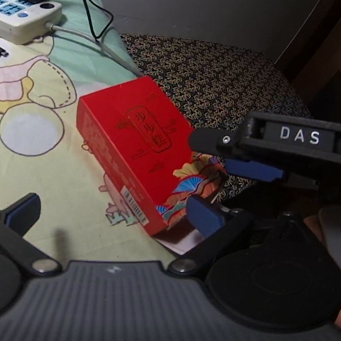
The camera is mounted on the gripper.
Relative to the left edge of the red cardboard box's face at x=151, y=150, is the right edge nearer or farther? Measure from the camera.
Farther.
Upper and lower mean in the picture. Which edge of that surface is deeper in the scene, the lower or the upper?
Upper.
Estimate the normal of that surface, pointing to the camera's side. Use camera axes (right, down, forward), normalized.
x=0.42, y=-0.44, z=-0.80
